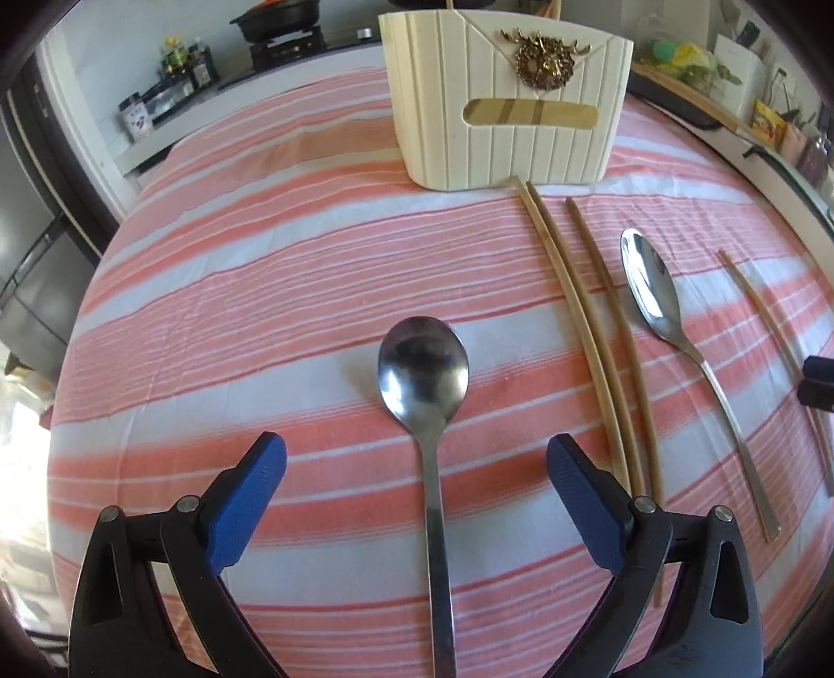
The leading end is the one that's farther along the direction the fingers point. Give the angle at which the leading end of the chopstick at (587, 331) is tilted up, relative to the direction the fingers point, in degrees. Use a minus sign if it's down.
46

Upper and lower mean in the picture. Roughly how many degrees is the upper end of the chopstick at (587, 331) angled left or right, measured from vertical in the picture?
18° left

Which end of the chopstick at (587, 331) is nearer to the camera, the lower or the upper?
lower

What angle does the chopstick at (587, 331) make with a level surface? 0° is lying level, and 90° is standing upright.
1°

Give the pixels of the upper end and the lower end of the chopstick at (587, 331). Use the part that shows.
(519, 173) and (623, 498)

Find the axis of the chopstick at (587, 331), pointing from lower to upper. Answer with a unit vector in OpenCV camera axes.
(-0.04, -0.87, 0.50)

